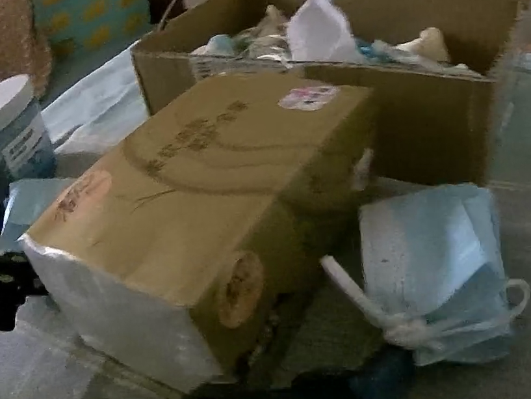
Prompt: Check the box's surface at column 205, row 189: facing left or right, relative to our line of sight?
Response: left

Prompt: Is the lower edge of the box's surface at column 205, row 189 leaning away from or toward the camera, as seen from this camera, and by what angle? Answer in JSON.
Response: {"direction": "toward", "degrees": 55}

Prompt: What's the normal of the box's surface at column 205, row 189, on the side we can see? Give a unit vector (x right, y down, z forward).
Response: [-0.18, -0.78, -0.60]

